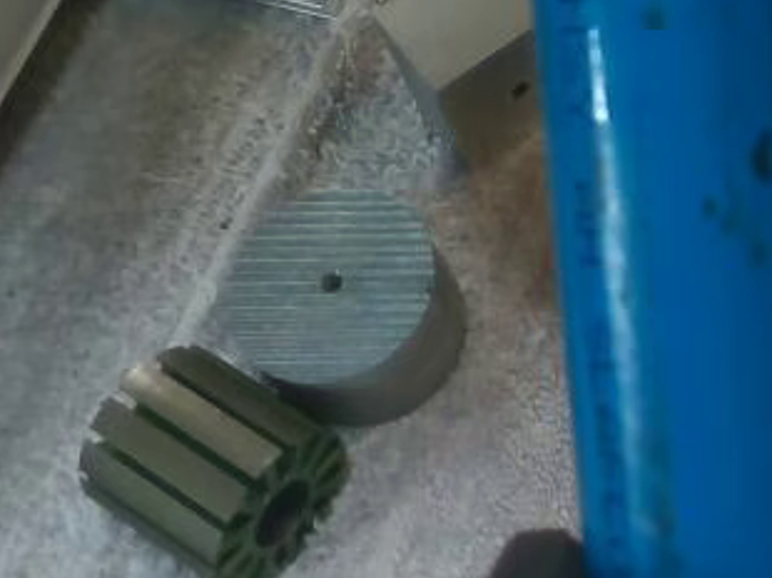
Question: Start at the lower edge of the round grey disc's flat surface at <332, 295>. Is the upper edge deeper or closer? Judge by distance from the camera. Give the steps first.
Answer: Normal (right, down, forward): (-0.25, -0.44, -0.86)
Result: deeper

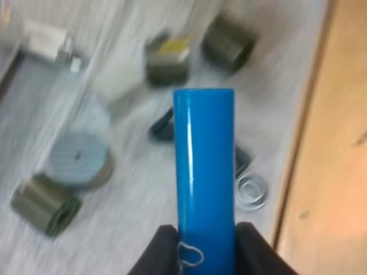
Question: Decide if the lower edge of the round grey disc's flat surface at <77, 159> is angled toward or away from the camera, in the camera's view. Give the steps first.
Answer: Normal (right, down, forward): (-0.05, -0.35, -0.93)
Result: toward

